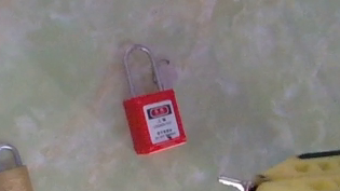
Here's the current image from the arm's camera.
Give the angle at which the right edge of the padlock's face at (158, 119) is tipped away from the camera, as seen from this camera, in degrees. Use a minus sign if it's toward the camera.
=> 32
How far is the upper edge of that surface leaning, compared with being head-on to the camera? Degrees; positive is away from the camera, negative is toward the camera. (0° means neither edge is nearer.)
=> 8
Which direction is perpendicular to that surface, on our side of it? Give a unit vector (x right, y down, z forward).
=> [0.55, -0.16, -0.82]
